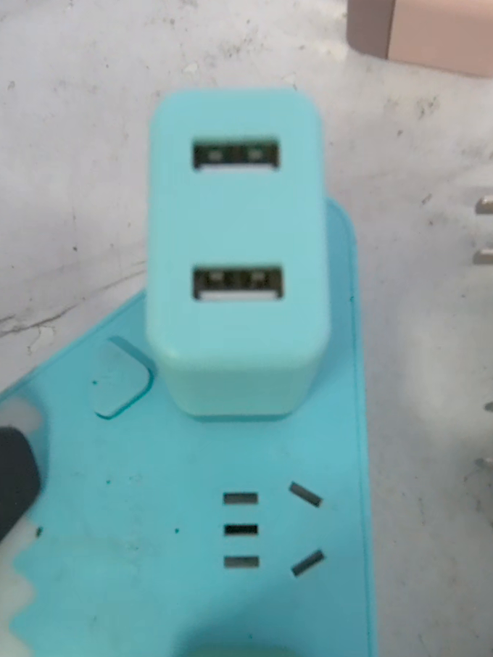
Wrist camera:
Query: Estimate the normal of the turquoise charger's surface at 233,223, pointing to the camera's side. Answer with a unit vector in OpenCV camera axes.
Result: (-0.03, -0.30, -0.95)
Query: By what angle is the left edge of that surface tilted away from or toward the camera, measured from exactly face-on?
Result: Away by 3°
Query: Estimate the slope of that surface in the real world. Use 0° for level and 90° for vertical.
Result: 9°
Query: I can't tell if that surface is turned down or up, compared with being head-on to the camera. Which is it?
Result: Up
